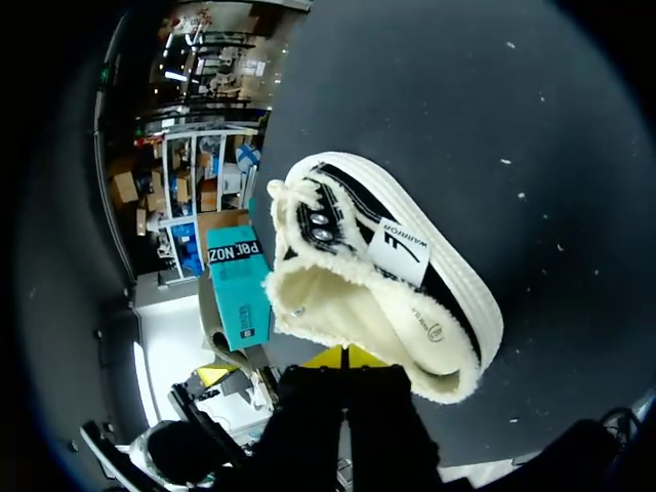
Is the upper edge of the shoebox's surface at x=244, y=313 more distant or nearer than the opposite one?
Nearer.

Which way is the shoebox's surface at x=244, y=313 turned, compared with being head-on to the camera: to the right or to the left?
To the right.

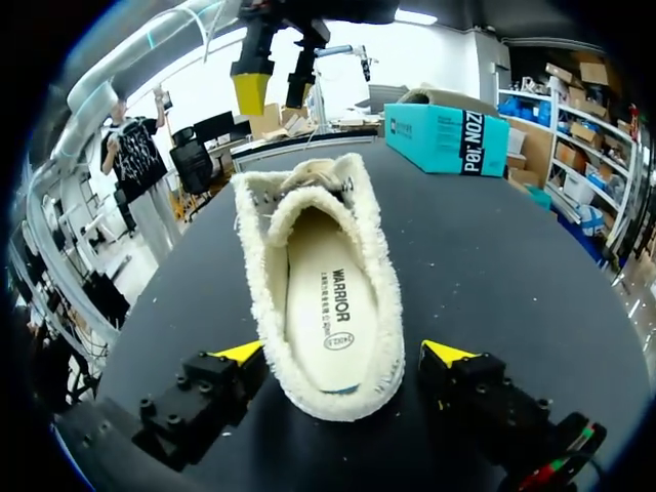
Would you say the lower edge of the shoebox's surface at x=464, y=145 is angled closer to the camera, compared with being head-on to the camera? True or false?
False.

